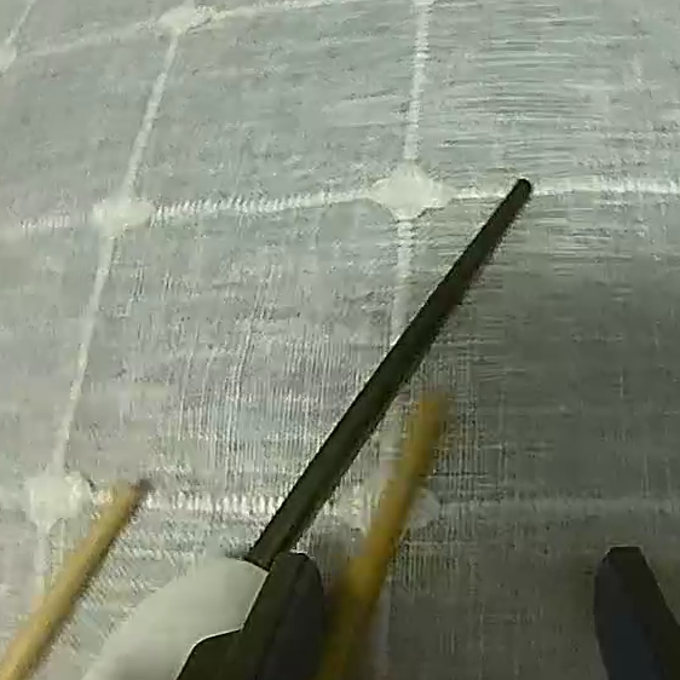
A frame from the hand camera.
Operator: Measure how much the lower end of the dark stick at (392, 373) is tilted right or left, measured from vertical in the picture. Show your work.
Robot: Ends: lower (259, 568); upper (528, 181)
Result: 35° left
